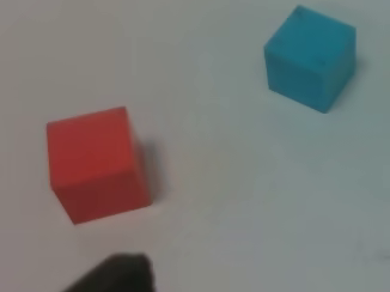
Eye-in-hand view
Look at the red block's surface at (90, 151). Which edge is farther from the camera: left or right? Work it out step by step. Normal (right, down, forward): [-0.13, -0.56, -0.82]
Result: left
